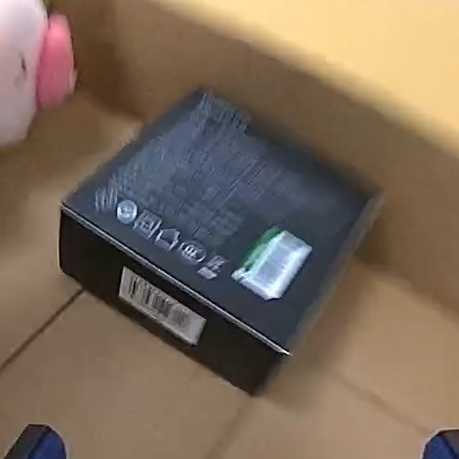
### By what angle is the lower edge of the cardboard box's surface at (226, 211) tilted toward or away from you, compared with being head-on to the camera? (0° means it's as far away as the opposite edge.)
toward me by 43 deg

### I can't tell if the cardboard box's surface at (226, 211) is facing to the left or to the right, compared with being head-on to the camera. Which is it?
to the right

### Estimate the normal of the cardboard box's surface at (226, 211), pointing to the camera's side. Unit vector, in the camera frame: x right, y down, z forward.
[0.22, -0.64, -0.73]

